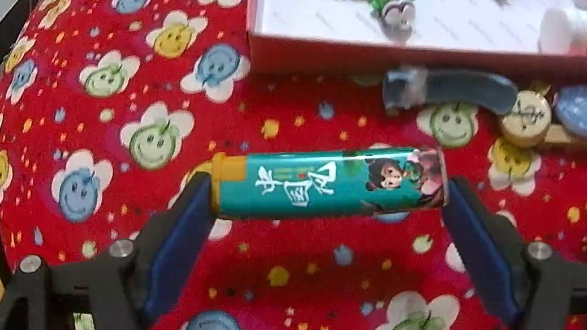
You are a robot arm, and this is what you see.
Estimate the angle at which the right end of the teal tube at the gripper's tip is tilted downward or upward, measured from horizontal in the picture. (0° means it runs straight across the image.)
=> Up by 4°.
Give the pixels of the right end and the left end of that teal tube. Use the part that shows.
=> <446, 174> and <211, 189>
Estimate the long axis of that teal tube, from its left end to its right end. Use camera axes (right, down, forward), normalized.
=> (1.00, -0.05, -0.07)
